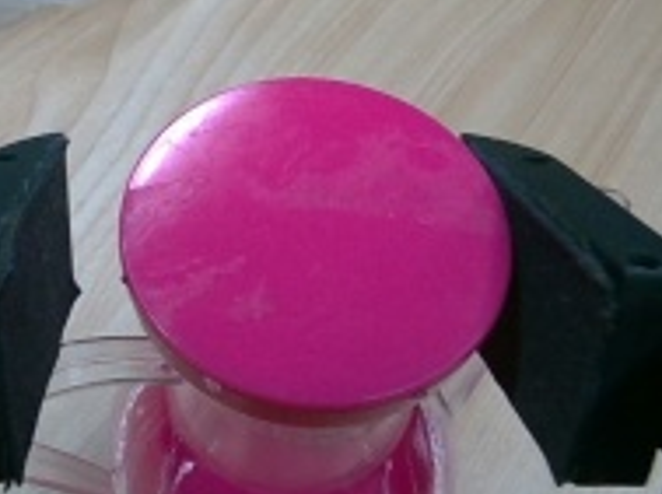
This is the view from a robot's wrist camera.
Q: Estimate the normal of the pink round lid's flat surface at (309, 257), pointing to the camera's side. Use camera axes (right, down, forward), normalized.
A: [0.15, -0.48, -0.86]
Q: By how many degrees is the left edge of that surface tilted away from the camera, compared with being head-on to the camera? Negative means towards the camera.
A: -8
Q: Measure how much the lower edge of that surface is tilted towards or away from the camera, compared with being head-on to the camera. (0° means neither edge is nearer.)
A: 28° towards the camera
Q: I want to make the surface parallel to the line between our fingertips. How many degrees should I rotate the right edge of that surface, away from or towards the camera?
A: 0°
